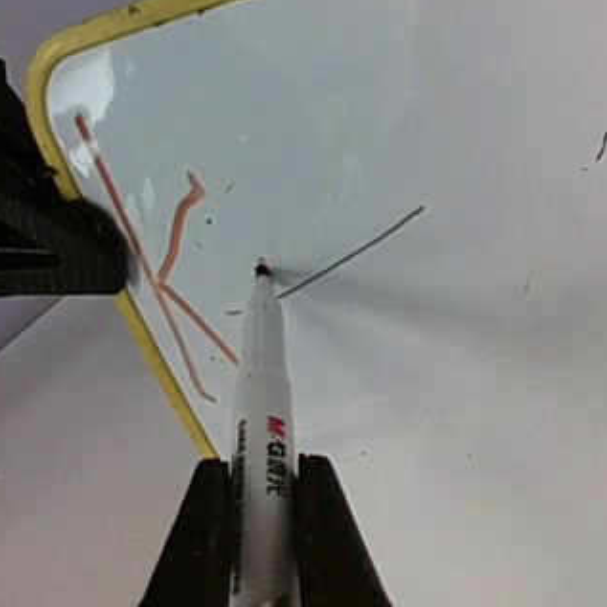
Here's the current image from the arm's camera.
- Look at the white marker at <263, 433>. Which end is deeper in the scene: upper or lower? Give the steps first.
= Ends: lower <262, 606>; upper <265, 261>
Axis, upper to lower (right, down, forward): (0.05, 0.57, -0.82)
Result: upper
